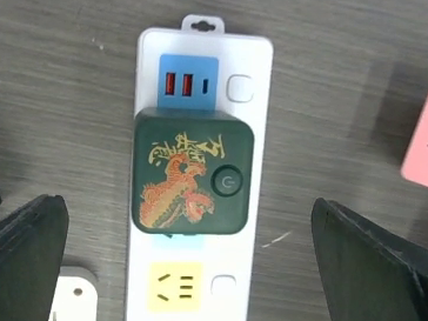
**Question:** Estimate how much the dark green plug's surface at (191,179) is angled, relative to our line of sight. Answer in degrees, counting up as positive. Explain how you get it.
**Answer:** Normal (right, down, forward): (0.17, 0.19, -0.97)
Result: -13

